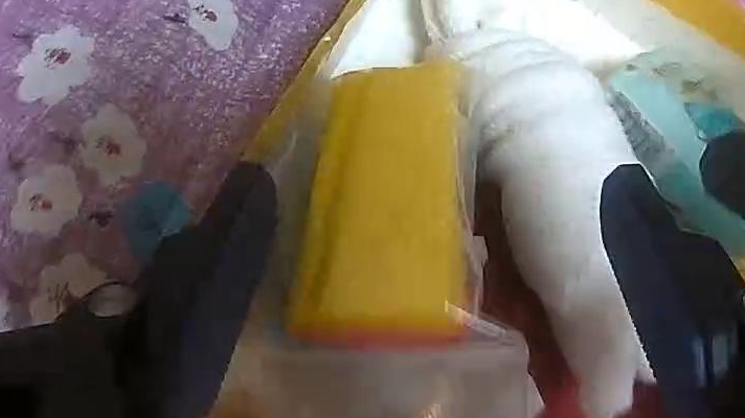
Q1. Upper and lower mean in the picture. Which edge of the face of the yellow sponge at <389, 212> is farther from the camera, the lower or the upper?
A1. upper

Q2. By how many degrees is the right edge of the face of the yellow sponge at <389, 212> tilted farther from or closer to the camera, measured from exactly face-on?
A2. closer by 8°

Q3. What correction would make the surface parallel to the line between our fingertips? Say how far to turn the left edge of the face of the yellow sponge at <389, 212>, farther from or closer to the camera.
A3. turn it closer to the camera by 4°

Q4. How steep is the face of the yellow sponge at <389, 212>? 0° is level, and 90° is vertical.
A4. 33°

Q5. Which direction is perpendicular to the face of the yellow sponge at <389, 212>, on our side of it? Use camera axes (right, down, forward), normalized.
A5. [-0.13, -0.60, -0.79]

